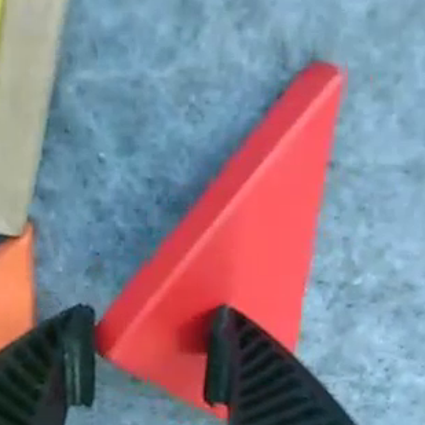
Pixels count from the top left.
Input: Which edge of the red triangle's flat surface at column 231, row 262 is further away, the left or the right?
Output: Right
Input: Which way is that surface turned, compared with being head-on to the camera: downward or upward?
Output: Down
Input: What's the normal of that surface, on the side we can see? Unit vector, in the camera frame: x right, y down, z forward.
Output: [0.51, 0.45, -0.73]
